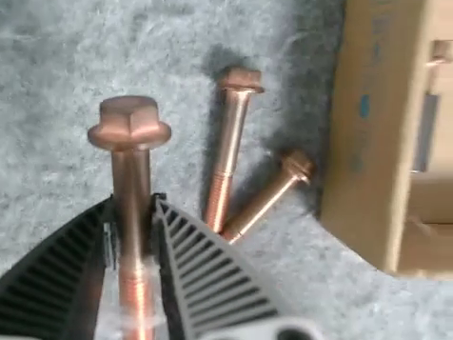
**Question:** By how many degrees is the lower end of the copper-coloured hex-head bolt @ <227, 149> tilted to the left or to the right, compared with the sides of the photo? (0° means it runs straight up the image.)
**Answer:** 11° left

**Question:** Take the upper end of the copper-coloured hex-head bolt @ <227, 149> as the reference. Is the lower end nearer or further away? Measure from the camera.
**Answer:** further away

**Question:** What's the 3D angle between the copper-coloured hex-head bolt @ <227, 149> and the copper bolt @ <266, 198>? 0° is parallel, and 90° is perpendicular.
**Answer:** 32°

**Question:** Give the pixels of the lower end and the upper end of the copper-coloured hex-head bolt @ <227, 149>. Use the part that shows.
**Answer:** <212, 231> and <243, 67>

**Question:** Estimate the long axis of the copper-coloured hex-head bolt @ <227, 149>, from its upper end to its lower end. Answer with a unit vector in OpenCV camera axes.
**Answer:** [-0.18, 0.95, 0.24]

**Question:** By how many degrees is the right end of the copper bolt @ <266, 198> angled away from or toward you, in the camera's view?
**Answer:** 7° toward

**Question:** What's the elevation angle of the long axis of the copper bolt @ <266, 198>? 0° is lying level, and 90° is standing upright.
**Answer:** 8°

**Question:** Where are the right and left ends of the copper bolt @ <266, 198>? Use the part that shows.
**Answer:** <308, 157> and <225, 239>

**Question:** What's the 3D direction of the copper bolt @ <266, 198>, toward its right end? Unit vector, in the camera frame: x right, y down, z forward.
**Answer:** [0.68, -0.72, -0.13]

